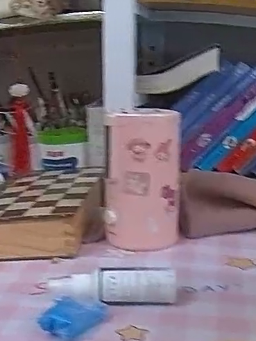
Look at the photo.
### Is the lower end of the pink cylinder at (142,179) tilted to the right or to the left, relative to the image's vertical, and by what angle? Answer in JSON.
{"direction": "left", "degrees": 2}

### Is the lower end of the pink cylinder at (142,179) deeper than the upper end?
Yes.

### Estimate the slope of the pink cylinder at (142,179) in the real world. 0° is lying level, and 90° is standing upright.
89°.

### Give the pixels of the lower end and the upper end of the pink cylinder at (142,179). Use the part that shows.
(140,250) and (145,108)

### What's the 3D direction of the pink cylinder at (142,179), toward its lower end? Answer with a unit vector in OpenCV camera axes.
[-0.02, 0.98, 0.21]

